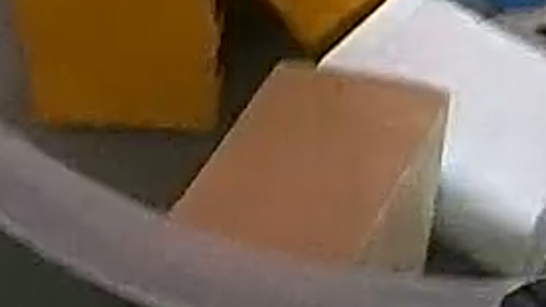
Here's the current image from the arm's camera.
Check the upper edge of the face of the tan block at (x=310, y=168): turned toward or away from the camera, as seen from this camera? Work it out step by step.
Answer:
Normal (right, down, forward): (-0.16, -0.59, -0.79)
Result: Away.
